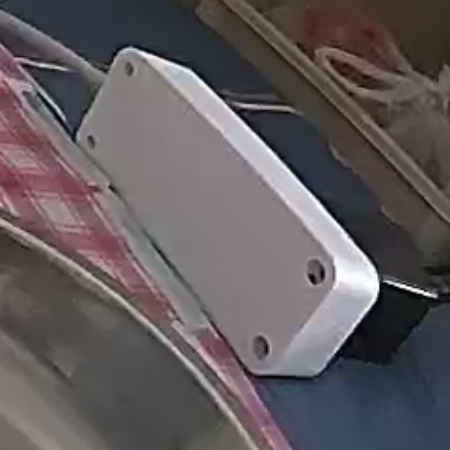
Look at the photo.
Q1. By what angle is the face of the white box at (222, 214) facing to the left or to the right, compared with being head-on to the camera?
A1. left by 37°

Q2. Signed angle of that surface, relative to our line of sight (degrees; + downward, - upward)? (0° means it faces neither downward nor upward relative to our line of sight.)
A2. -9

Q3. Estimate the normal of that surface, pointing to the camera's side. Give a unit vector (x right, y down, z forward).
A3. x=-0.59, y=-0.12, z=-0.79

